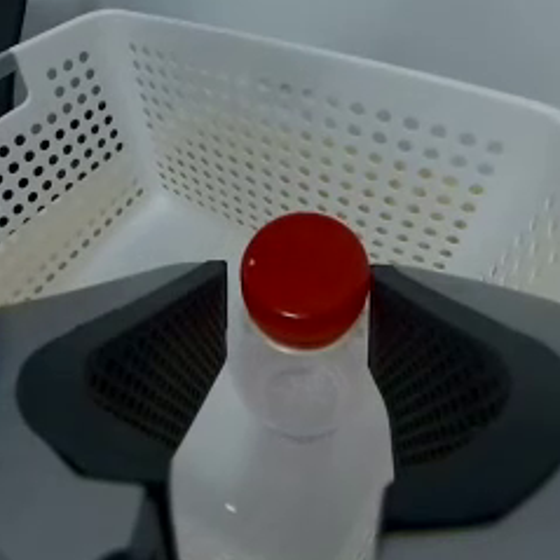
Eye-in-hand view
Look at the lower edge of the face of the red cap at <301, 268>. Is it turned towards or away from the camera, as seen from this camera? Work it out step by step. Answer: Normal (right, down, forward): (-0.08, -0.31, -0.95)
Result: towards
